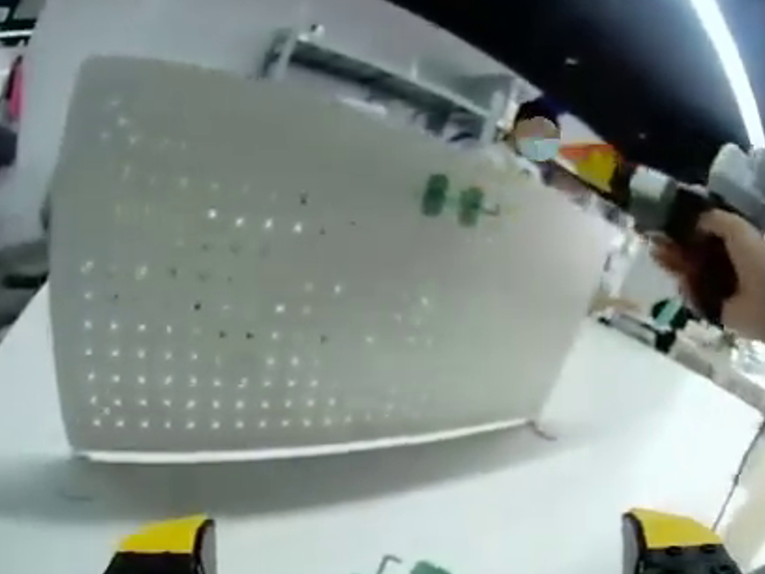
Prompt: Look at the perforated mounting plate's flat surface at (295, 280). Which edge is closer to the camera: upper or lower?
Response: the upper edge

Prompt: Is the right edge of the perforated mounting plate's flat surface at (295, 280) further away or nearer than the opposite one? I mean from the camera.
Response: further away

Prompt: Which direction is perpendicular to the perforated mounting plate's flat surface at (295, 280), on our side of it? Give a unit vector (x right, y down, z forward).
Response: x=0.46, y=0.34, z=-0.82

